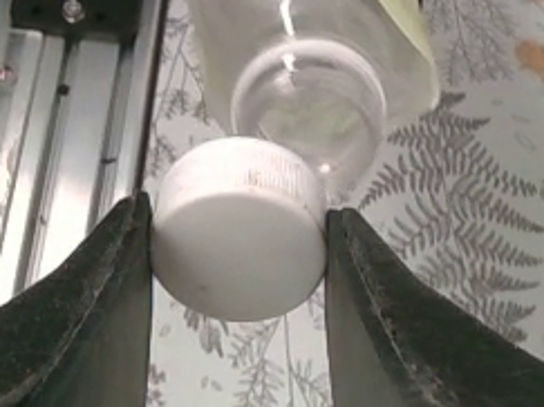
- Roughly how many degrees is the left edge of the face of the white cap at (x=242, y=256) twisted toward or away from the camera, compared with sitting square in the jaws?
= 0 deg
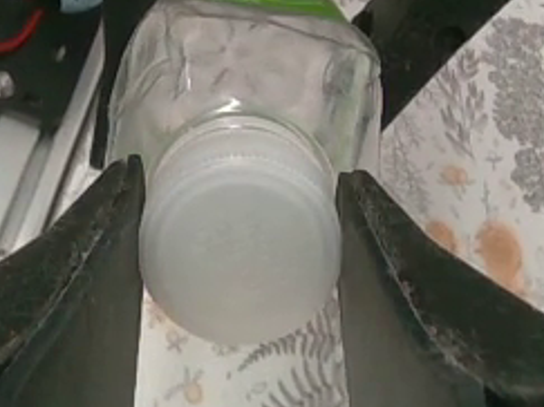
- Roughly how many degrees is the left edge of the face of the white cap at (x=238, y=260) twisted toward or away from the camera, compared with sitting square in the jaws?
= toward by 4 deg
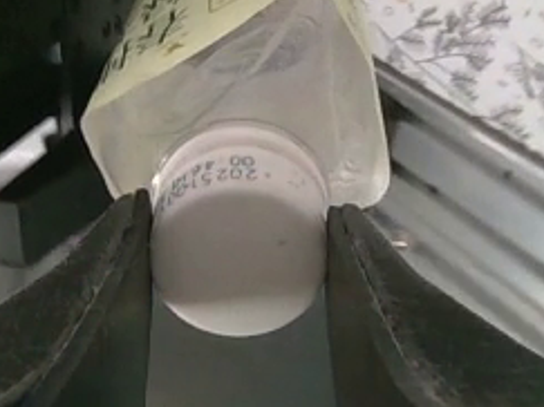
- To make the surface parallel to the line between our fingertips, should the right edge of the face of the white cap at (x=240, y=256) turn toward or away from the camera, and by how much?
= turn it toward the camera by 1 deg
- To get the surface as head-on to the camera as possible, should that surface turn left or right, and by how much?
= 0 deg
